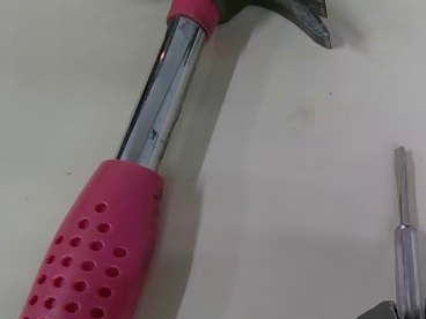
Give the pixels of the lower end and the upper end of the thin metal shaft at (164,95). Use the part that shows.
(135,165) and (194,22)
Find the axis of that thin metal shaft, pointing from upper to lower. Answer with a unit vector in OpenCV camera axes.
x=-0.33, y=0.86, z=-0.39
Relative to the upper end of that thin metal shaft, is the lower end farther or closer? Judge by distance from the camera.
Closer.
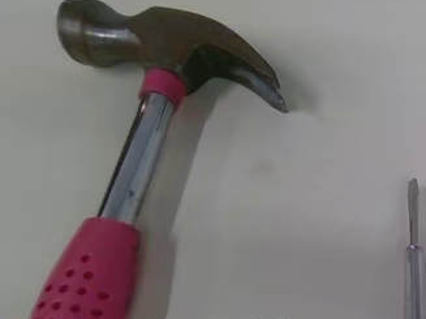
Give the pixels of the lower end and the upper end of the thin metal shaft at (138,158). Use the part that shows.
(116,221) and (161,95)
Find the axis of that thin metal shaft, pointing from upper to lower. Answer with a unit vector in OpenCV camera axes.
x=-0.27, y=0.82, z=-0.51
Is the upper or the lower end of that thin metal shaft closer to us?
Lower.
